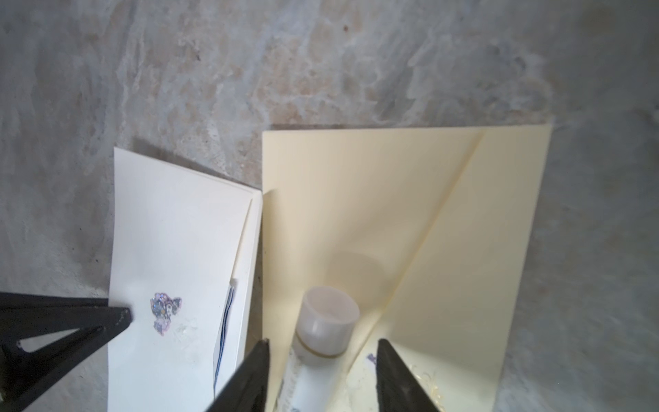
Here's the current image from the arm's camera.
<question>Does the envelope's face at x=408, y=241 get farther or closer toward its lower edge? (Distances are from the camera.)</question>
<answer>Farther</answer>
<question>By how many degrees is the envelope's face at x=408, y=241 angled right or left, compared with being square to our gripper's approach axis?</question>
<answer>Left by 23 degrees</answer>
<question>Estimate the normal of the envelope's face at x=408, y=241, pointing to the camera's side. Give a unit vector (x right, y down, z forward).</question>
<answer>(-0.33, 0.10, -0.94)</answer>
